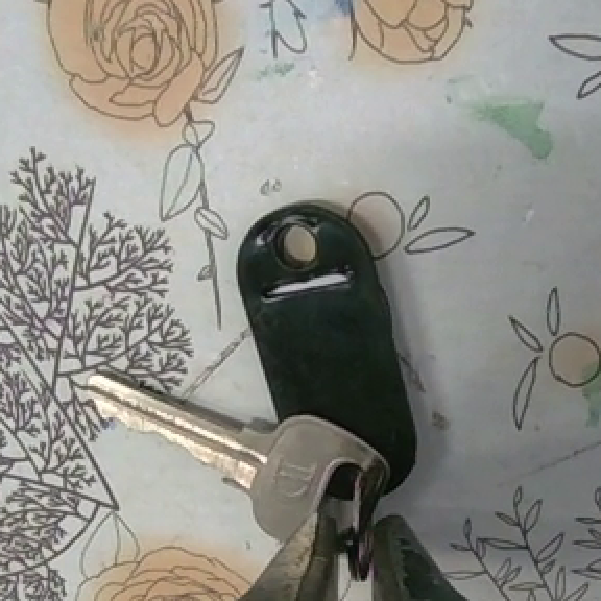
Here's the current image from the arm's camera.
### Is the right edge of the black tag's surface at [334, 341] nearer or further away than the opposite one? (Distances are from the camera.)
nearer

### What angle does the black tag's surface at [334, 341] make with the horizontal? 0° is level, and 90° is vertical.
1°

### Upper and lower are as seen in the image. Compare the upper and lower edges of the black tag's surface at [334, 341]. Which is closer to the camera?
the upper edge

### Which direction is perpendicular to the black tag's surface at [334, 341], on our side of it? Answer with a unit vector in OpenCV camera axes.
x=-0.21, y=0.24, z=-0.95

